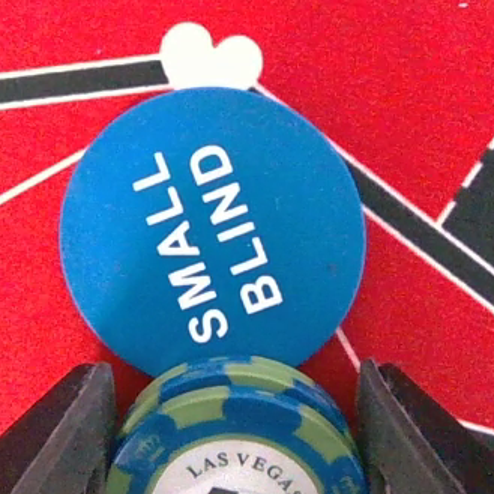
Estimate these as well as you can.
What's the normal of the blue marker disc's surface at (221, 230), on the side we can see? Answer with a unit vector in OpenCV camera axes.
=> x=0.01, y=0.15, z=-0.99
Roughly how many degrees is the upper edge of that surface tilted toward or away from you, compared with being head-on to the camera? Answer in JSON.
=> {"direction": "toward", "degrees": 7}
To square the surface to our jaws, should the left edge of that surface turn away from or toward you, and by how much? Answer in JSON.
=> {"turn": "toward", "degrees": 1}
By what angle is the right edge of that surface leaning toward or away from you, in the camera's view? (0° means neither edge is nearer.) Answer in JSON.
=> {"direction": "toward", "degrees": 2}
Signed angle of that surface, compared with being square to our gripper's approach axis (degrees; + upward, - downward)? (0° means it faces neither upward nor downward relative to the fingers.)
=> 22
